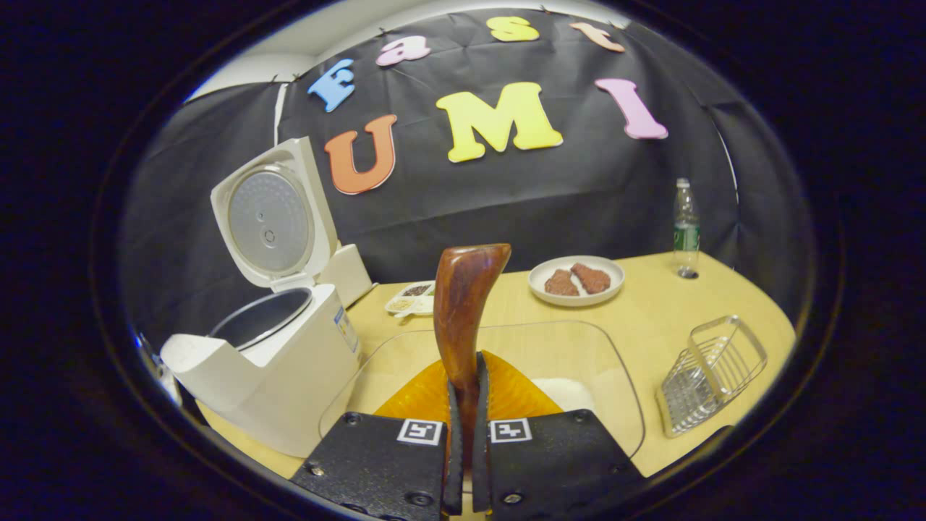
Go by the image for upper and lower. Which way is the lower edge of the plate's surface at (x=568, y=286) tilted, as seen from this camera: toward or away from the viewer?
Toward the viewer.

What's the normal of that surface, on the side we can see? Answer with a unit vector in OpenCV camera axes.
(-0.27, -0.90, -0.35)

